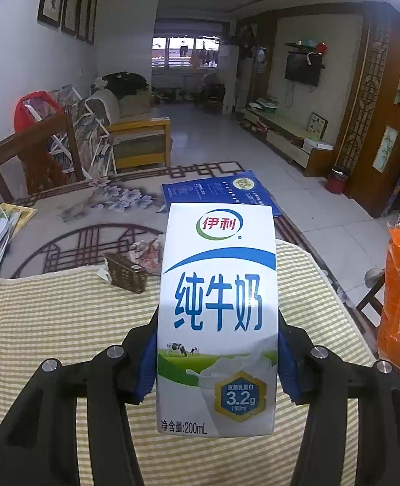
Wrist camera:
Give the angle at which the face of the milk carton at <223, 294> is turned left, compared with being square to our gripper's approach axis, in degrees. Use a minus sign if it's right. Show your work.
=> Normal (right, down, forward): (-0.03, -0.35, -0.93)
Fingers: (0.06, -0.23, 0.97)
Result: -2
